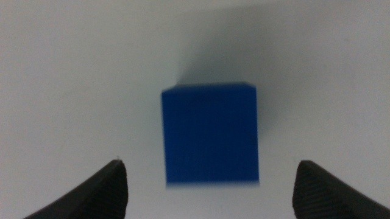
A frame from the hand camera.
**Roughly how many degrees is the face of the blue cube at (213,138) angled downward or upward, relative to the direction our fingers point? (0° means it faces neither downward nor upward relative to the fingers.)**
up by 15 degrees

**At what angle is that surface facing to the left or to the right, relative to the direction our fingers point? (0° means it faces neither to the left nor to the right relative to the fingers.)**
left by 5 degrees

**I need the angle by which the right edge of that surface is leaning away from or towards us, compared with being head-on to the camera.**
towards by 2 degrees

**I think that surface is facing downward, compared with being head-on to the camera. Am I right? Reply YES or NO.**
YES

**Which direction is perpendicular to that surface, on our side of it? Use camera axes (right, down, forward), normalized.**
x=-0.09, y=0.10, z=-0.99

